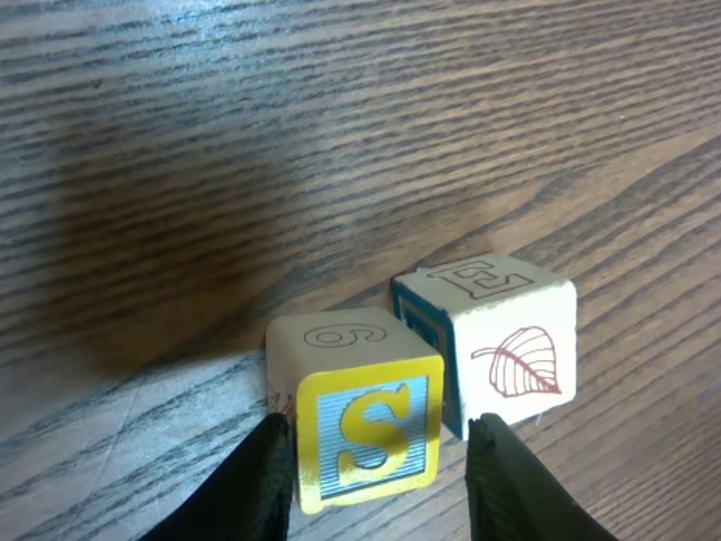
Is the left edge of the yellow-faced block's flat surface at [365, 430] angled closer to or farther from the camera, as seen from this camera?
Closer
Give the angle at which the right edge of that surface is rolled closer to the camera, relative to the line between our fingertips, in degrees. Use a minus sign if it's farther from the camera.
-17
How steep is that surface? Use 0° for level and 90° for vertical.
6 deg
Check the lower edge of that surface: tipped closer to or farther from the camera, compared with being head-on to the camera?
Farther
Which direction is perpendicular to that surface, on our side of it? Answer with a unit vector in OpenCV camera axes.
x=0.27, y=0.18, z=-0.95
